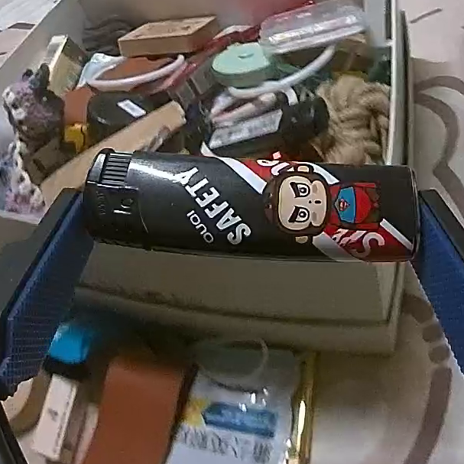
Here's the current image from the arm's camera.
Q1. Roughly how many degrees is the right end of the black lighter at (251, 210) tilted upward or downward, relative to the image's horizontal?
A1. 5° down

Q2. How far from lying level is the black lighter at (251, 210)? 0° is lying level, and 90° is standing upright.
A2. 16°

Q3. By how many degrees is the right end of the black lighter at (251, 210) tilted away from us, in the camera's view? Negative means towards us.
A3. -3

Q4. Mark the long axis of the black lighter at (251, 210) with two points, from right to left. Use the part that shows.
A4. (419, 217) and (83, 190)

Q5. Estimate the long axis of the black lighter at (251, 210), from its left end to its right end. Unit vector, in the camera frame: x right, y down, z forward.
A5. (0.99, 0.09, -0.08)

